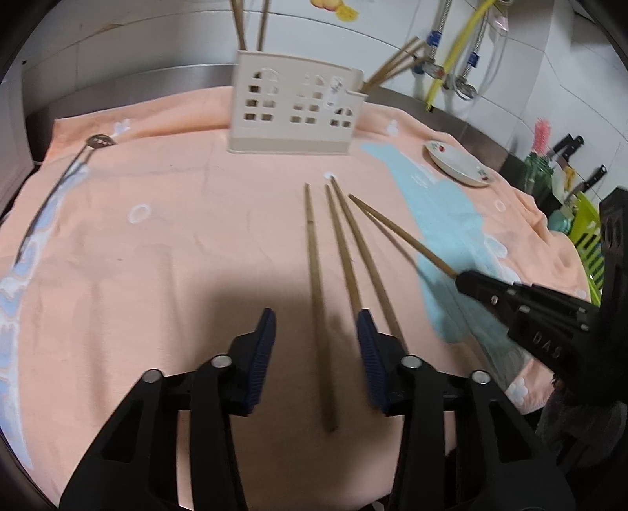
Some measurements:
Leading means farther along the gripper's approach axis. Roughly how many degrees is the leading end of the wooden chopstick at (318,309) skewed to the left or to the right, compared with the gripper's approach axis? left by 5°
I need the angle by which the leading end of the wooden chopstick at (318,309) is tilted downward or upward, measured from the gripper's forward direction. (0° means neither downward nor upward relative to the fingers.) up by 33°
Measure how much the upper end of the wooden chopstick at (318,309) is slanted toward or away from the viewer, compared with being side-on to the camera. away by 38°
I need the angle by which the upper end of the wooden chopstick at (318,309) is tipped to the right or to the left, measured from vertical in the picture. left by 6°
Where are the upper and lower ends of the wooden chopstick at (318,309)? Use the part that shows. (306,184) and (331,432)
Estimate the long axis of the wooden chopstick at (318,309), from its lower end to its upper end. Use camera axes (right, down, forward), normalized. [-0.07, -0.75, 0.66]
